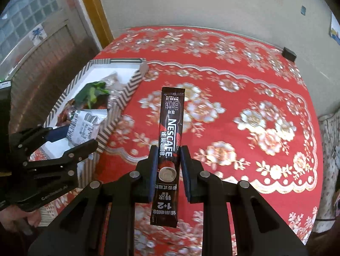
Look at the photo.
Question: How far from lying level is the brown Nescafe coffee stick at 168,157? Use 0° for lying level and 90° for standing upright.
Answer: 9 deg.

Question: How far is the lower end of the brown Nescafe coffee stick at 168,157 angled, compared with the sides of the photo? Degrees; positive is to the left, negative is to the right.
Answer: 3

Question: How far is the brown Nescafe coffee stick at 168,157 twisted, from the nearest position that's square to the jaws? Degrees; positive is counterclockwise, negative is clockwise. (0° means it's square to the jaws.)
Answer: -4

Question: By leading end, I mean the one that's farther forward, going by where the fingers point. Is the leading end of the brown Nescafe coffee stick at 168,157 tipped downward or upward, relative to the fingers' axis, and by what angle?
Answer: 54 deg upward.

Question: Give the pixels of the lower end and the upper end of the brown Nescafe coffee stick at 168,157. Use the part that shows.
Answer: 164,227 and 172,87

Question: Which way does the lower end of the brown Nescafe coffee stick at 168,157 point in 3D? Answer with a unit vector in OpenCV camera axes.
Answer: [-0.05, 0.95, -0.29]

